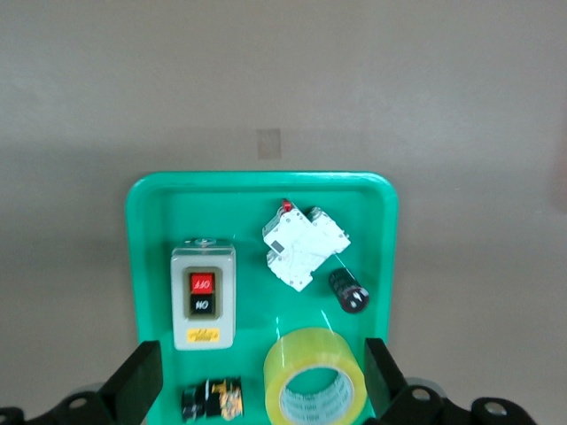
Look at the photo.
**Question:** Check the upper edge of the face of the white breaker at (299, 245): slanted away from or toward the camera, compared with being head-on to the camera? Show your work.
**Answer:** Normal (right, down, forward): (0.11, 0.21, -0.97)
Result: toward the camera

